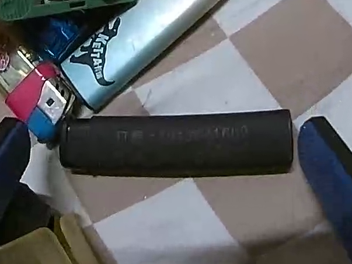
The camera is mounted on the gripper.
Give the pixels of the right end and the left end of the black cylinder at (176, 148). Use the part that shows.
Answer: (293, 141) and (59, 146)
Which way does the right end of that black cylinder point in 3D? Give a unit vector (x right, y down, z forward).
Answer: (0.99, -0.02, -0.16)
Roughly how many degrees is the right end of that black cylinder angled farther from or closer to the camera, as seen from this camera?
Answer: Closer by 10°
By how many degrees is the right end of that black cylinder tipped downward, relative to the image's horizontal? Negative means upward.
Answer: -1
